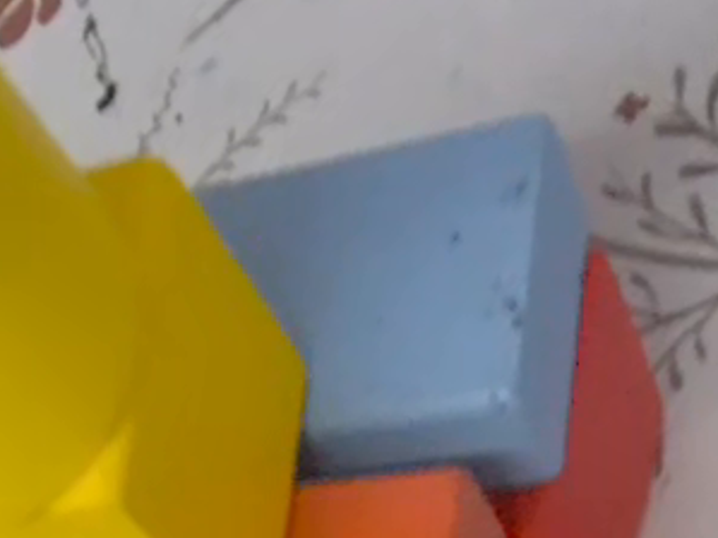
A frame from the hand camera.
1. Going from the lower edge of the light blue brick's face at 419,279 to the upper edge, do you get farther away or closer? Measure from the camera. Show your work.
Normal (right, down, forward): [-0.38, -0.58, -0.72]
Result: farther away
